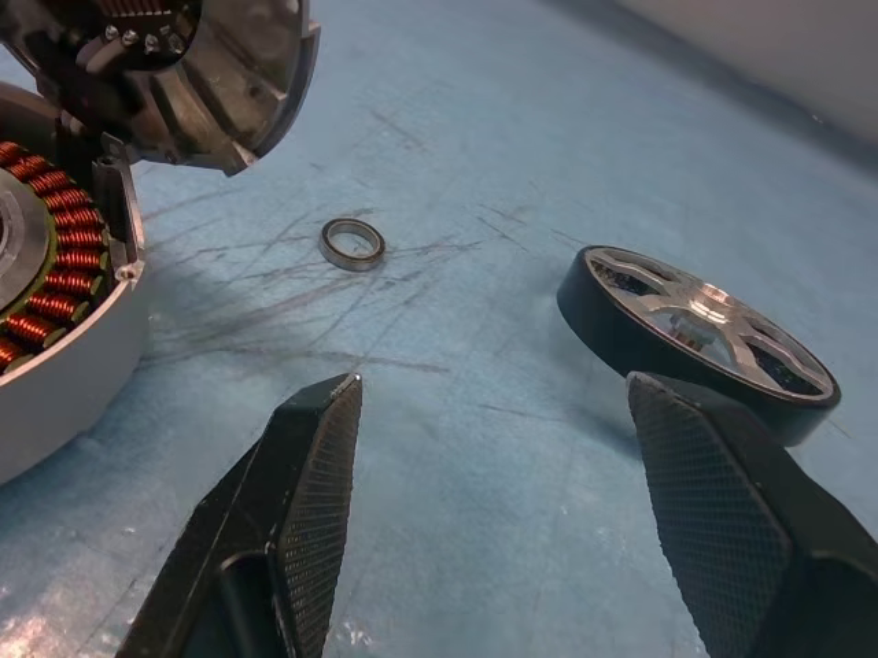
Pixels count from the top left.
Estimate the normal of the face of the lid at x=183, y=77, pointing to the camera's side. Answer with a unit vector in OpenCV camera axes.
[-0.09, 0.67, -0.73]
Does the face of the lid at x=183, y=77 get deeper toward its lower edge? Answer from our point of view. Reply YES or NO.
YES
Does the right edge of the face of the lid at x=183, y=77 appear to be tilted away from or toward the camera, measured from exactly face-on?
toward
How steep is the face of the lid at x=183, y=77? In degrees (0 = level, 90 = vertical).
86°
